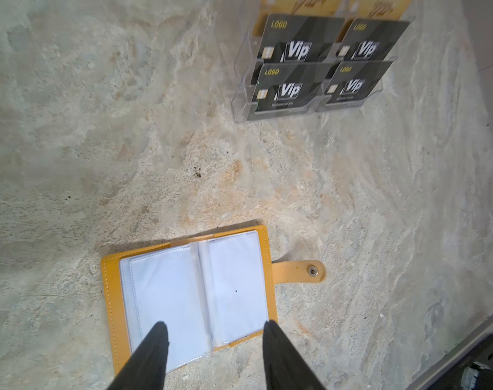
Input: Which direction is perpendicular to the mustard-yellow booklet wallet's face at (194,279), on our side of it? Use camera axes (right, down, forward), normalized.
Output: [0.44, -0.08, -0.89]
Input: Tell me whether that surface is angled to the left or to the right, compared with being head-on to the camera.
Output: to the right
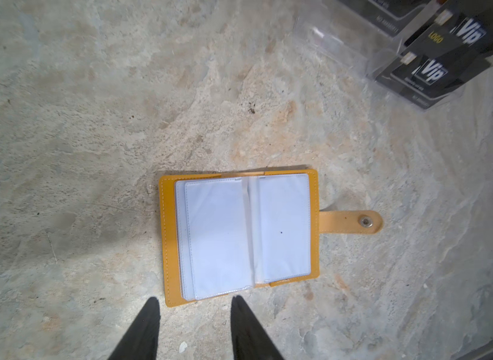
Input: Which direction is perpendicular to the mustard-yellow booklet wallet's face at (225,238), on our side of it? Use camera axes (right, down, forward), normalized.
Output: [0.42, -0.05, -0.91]
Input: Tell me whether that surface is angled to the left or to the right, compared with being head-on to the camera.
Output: to the right
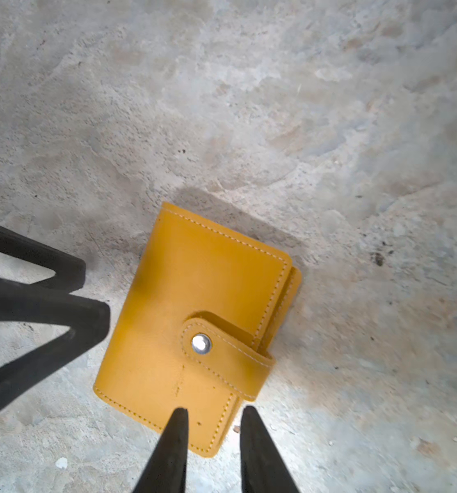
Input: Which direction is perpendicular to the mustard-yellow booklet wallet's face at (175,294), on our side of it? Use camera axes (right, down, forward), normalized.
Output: [-0.20, -0.04, -0.98]
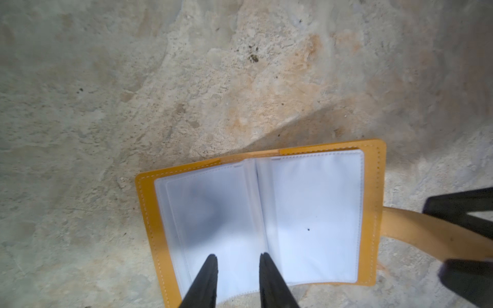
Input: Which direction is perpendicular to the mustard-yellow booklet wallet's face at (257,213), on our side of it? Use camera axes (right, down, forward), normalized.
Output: [0.11, 0.15, -0.98]
